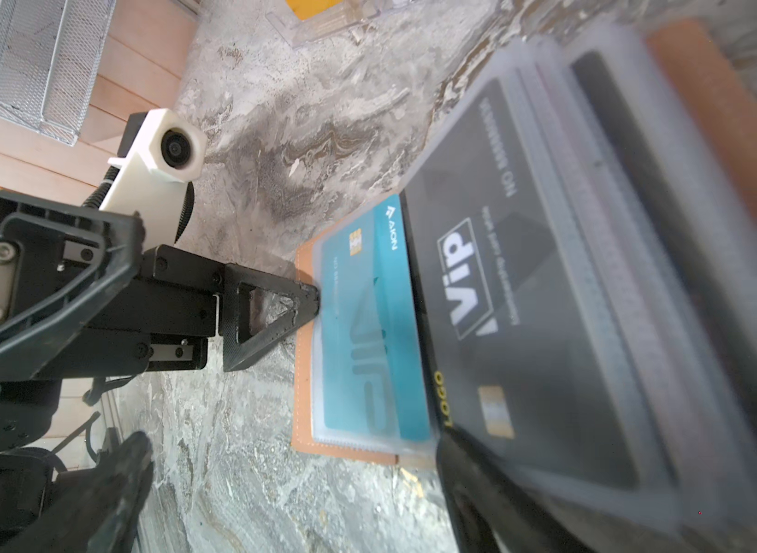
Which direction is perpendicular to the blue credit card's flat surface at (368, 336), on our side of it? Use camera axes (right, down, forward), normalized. [-0.67, -0.16, -0.72]
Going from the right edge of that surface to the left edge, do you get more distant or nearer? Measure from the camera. More distant
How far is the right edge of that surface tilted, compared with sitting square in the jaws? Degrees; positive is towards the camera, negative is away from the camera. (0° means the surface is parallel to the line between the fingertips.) 58
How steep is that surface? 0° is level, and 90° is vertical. 6°
